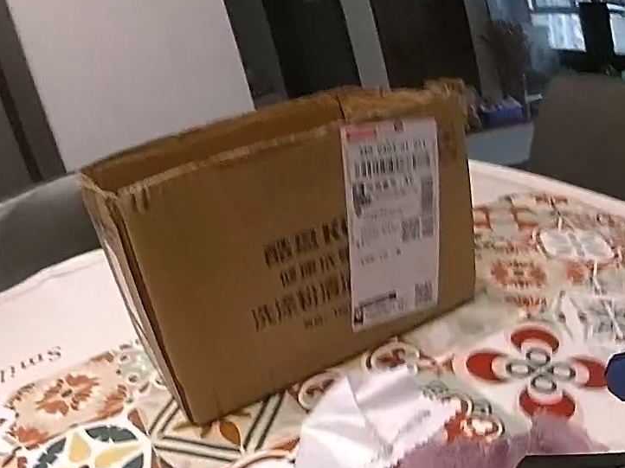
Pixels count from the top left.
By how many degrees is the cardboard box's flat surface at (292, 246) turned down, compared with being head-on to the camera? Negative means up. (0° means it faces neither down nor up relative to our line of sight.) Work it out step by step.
Normal (right, down, forward): (0.50, 0.24, -0.83)
Result: 17

